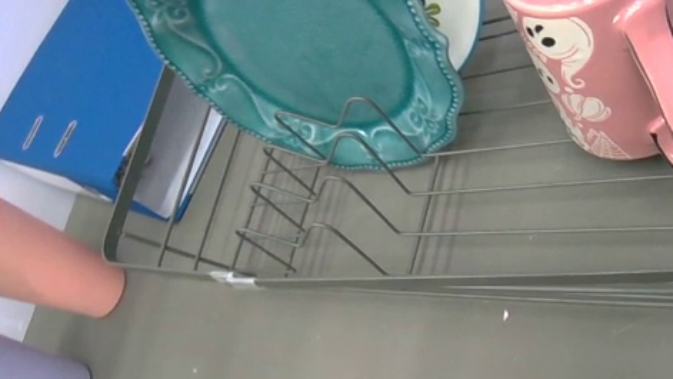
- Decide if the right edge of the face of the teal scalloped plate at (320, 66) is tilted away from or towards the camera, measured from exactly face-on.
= towards
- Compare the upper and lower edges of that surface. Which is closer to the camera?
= upper
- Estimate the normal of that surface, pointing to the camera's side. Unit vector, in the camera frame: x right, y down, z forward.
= [-0.33, 0.82, -0.46]
